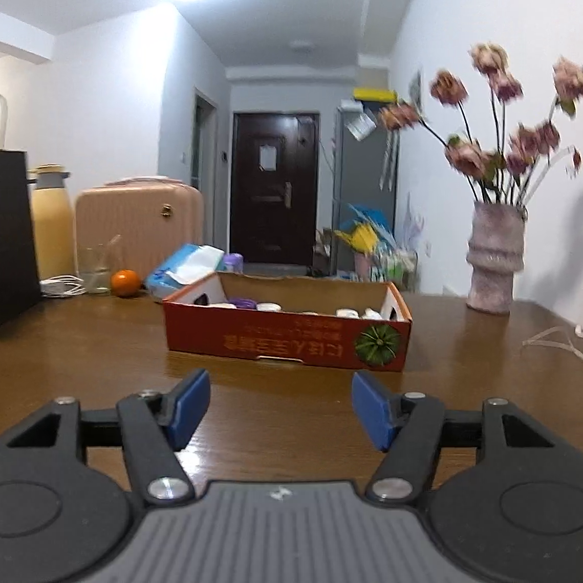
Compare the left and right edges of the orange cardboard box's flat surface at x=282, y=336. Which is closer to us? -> Right
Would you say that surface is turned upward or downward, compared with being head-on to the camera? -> Down
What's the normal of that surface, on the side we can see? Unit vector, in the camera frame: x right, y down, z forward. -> [-0.13, 0.27, -0.95]
